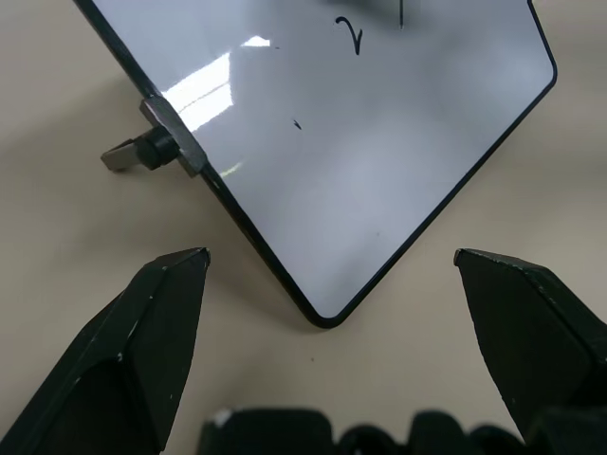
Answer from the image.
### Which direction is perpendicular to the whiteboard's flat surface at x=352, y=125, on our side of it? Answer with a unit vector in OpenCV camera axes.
(0.48, -0.02, -0.88)

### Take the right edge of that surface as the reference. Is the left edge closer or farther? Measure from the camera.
Closer

